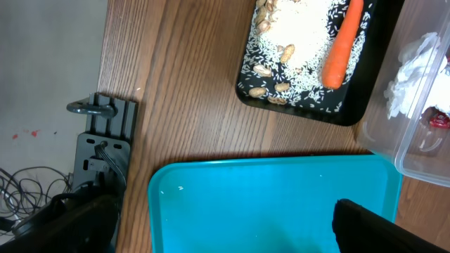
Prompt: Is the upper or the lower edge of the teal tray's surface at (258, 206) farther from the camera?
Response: lower

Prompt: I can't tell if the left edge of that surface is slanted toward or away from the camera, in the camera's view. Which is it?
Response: toward

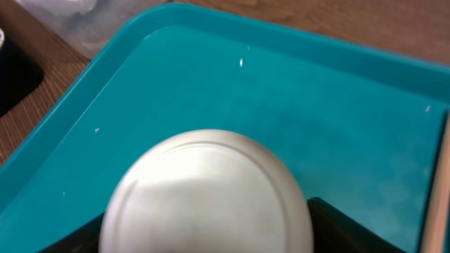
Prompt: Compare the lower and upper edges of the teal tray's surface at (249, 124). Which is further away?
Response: upper

